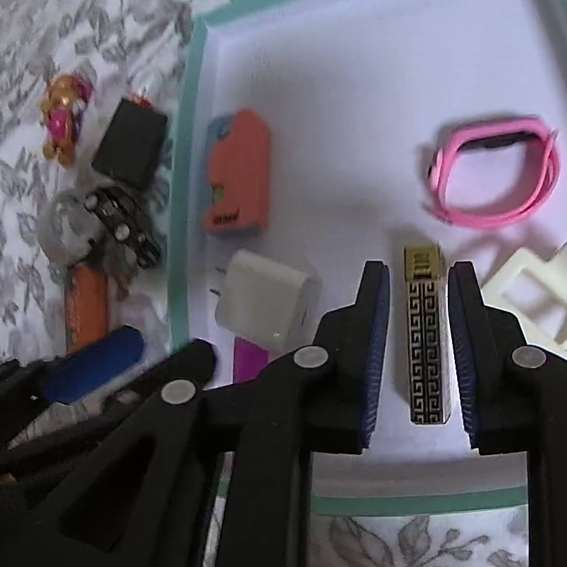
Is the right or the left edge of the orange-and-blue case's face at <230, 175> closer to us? Right
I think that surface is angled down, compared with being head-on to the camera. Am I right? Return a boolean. False
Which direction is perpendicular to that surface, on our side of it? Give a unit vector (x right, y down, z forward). (-0.49, -0.12, -0.87)
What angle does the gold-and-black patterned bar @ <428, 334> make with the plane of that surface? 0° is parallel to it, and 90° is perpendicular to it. 3 deg
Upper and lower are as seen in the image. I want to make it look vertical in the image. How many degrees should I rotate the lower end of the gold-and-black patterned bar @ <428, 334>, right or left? Turn it 4 deg left
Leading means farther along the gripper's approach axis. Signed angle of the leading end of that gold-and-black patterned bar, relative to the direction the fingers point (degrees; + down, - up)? -55
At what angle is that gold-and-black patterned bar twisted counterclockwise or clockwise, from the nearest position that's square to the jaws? 5 deg counterclockwise
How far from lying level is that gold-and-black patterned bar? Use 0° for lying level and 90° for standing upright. 2 deg
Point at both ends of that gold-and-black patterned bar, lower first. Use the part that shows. <435, 425> and <421, 242>
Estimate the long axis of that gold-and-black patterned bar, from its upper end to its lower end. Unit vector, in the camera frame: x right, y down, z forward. (0.01, 1.00, -0.08)
